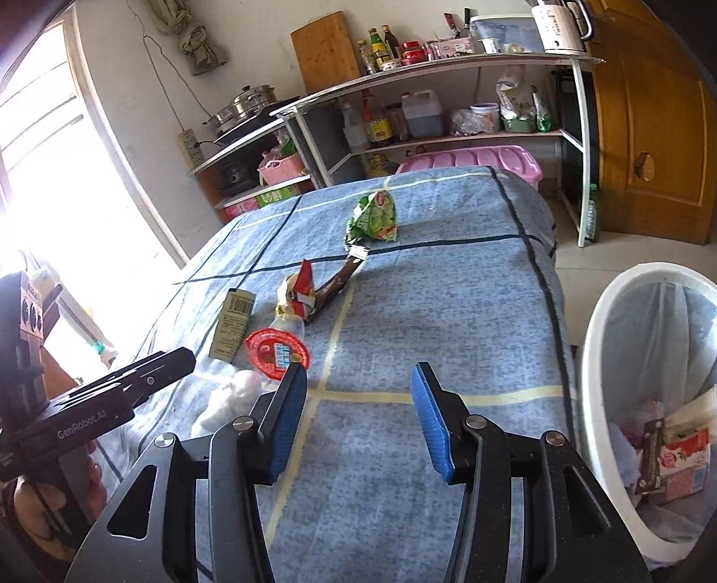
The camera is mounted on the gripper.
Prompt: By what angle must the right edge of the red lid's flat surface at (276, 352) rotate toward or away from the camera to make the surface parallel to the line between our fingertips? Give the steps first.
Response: Normal (right, down, forward): (-0.01, 0.44, -0.90)
Line between the fingertips: (1.00, 0.00, 0.01)
Result: Turn it 1 degree away from the camera

